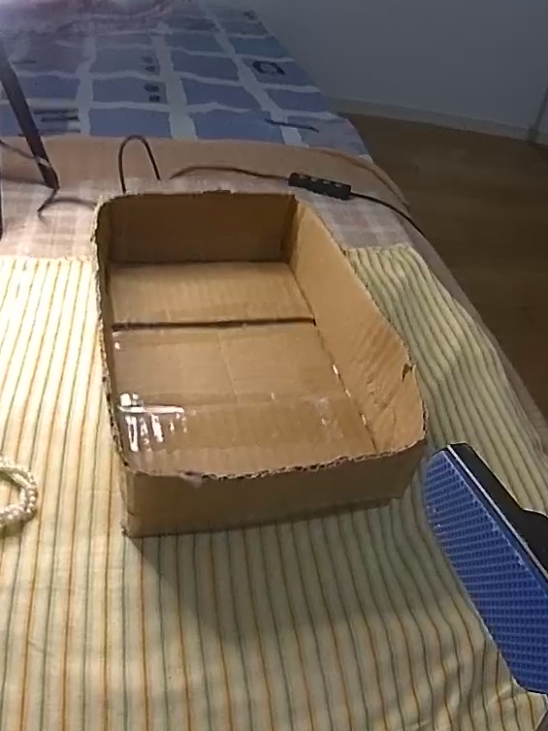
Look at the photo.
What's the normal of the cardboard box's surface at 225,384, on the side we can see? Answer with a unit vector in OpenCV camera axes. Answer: [0.17, -0.71, -0.68]
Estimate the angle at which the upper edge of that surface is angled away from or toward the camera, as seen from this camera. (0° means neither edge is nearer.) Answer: away from the camera by 44°
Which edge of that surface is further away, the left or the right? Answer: the right edge
